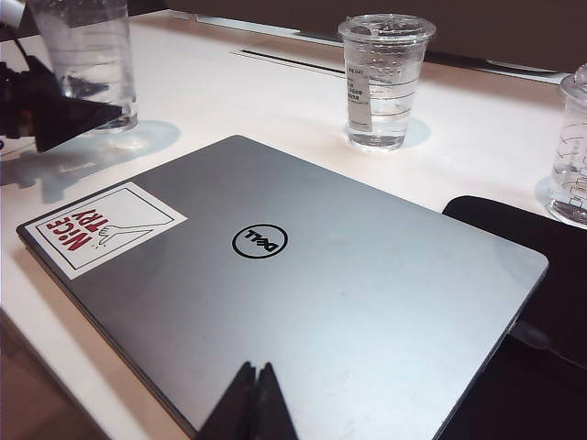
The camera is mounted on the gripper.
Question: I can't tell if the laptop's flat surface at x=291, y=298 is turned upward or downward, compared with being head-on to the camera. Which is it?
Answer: Up

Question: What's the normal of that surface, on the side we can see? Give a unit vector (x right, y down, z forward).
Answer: x=-0.04, y=-0.81, z=-0.59

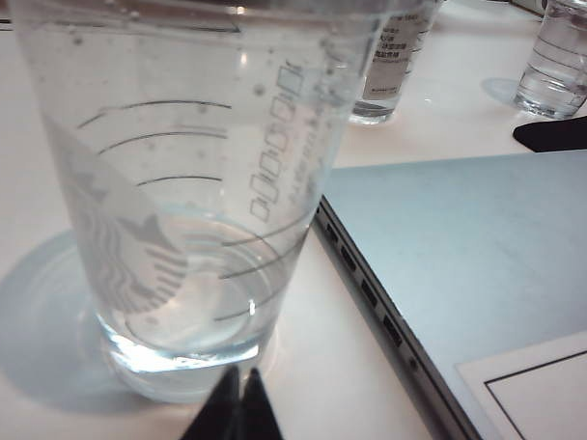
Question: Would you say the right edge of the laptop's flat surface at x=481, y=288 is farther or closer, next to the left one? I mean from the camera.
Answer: Farther

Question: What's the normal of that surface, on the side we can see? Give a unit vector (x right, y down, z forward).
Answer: x=0.16, y=-0.77, z=-0.62

